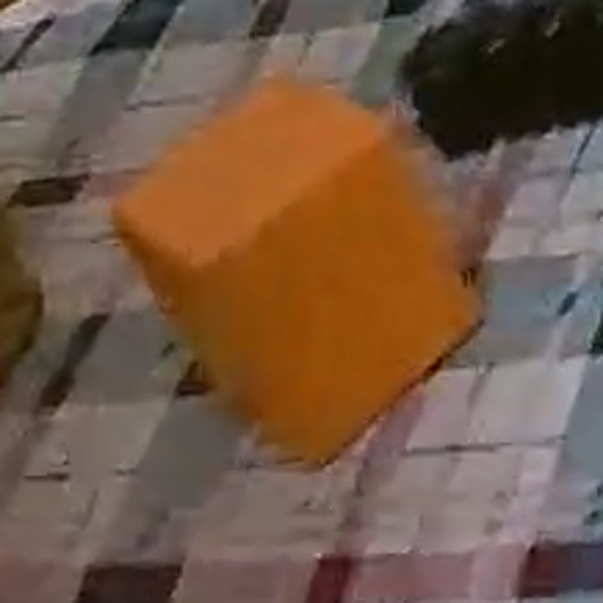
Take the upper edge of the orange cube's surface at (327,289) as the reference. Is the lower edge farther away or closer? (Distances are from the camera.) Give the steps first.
Normal (right, down, forward): (0.40, 0.31, -0.86)
Result: farther away
